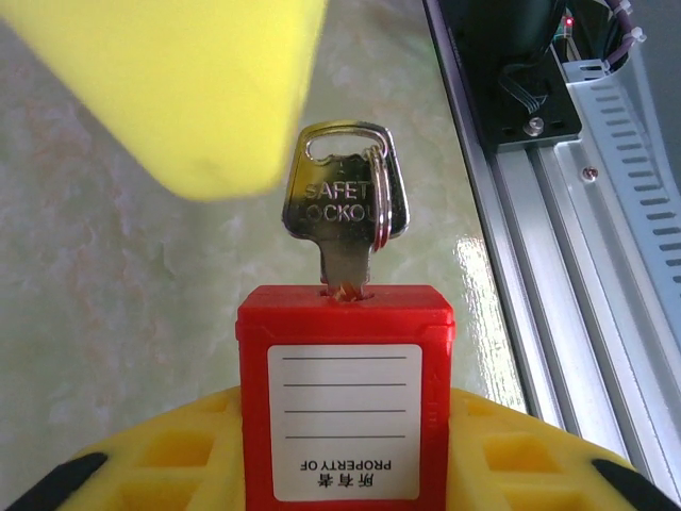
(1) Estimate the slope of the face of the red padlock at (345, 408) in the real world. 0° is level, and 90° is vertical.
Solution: 28 deg
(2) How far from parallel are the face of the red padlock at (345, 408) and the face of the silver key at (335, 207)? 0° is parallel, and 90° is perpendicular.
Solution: 1 deg
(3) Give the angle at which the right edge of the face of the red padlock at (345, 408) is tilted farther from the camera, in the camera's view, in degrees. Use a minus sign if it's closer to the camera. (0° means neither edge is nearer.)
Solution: 2
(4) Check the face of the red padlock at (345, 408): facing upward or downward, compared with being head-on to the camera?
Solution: down
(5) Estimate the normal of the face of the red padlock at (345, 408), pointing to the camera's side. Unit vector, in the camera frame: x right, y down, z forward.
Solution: (0.01, 0.11, -0.99)
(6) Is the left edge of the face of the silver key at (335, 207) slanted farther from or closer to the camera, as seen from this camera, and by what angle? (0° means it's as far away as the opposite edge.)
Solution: farther by 1 deg
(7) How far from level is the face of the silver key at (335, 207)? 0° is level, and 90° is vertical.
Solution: 28 deg
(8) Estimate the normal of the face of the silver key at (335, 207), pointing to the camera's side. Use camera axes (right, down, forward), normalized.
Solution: (0.00, 0.11, -0.99)
